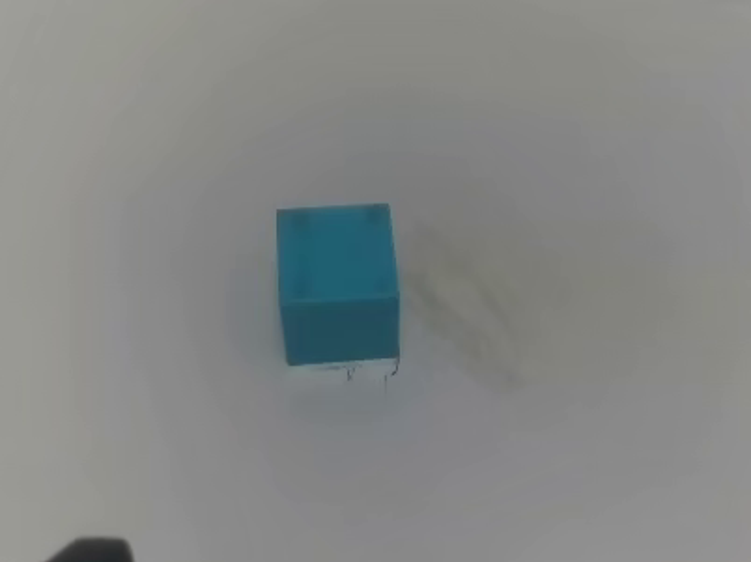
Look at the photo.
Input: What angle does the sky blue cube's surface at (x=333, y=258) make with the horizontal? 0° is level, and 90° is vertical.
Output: 2 degrees
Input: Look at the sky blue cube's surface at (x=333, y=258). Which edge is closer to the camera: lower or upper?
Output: lower
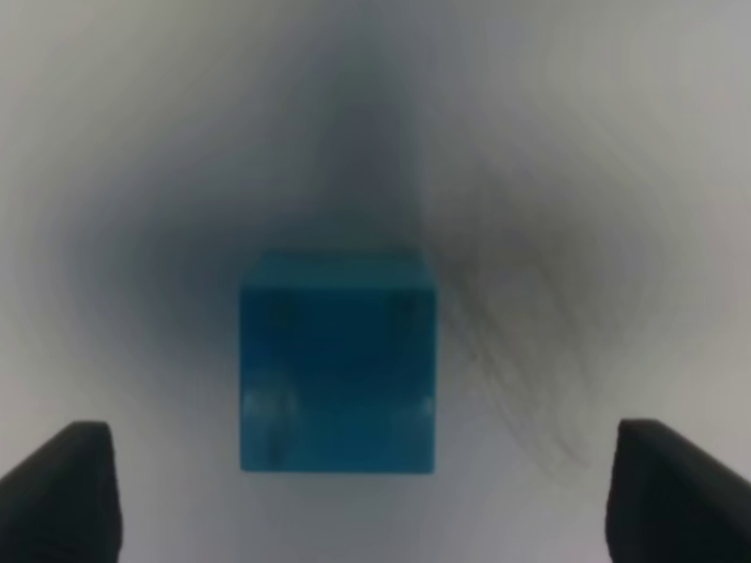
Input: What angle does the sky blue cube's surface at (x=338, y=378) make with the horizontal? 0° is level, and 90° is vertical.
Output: 2 degrees
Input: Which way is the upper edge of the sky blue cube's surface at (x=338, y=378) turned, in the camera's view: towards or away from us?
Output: towards
